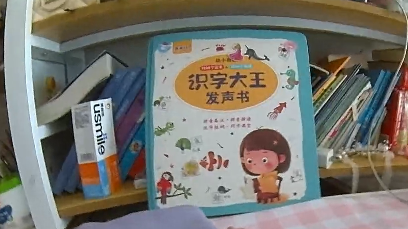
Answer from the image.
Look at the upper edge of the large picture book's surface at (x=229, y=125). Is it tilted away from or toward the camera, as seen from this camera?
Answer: Away
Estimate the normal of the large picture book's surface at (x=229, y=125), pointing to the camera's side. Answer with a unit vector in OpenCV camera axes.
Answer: x=-0.02, y=-0.29, z=-0.96
